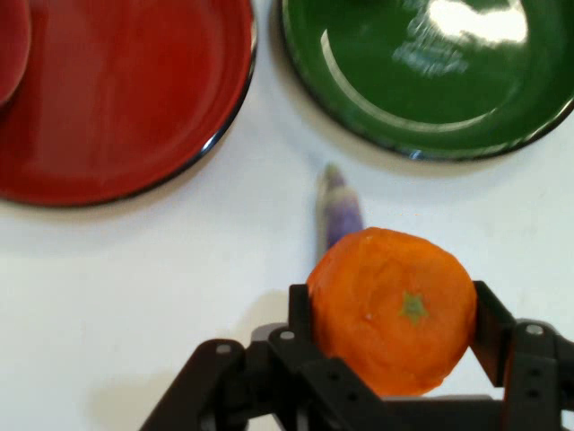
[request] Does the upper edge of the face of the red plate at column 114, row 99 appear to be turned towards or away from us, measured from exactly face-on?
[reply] Away
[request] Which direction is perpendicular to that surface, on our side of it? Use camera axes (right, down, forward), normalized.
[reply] [0.03, -0.24, -0.97]
